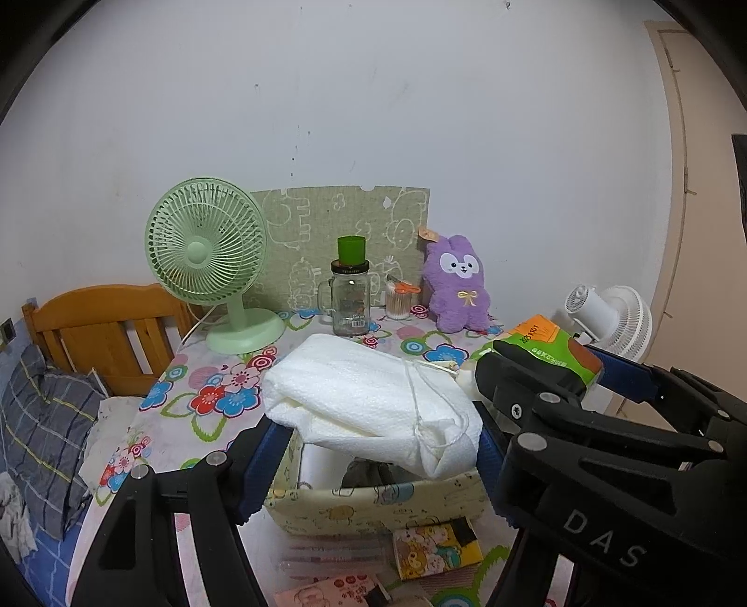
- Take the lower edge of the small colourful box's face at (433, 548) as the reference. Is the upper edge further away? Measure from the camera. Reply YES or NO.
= YES
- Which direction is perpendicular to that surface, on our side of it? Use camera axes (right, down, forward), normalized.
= [0.02, -0.90, -0.43]
